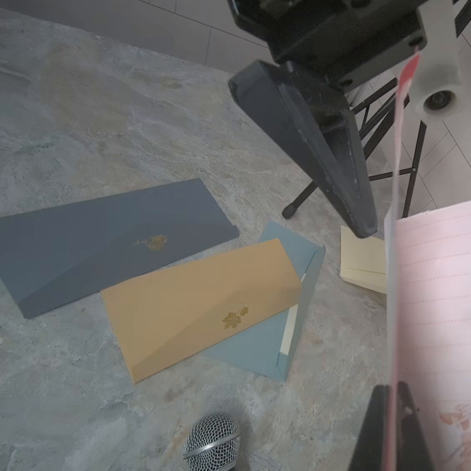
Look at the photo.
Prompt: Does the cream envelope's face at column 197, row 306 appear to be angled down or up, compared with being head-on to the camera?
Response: Up.

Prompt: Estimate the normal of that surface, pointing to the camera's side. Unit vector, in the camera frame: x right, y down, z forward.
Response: x=0.19, y=-0.52, z=-0.83

